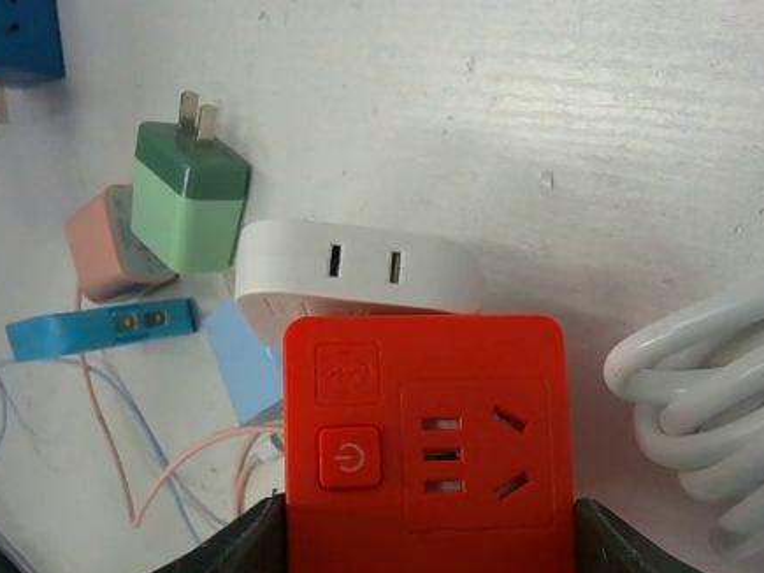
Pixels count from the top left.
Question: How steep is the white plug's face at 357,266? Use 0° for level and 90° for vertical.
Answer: 49°

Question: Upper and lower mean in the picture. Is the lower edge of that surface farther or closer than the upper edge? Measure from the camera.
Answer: closer

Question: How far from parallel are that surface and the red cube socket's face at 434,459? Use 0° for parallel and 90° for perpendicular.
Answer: 3°

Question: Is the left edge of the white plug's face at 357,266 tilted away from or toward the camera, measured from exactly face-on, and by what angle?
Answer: away by 3°

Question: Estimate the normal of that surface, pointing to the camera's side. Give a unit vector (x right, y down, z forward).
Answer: [-0.02, -0.33, -0.95]

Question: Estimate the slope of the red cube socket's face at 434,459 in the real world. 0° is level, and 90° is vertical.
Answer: 47°

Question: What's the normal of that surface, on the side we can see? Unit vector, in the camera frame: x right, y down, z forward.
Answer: [-0.03, -0.28, -0.96]

